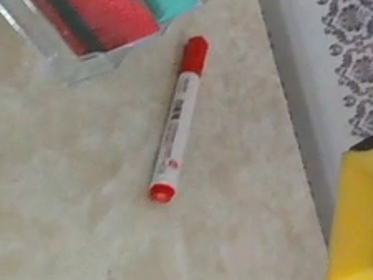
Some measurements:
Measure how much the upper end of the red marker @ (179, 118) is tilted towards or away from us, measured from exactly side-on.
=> away by 38 degrees
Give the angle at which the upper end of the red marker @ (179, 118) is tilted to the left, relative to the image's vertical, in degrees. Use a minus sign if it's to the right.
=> -14
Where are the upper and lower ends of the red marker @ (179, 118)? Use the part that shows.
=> (200, 36) and (159, 203)
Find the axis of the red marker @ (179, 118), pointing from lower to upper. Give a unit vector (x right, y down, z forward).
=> [0.17, -0.79, 0.59]
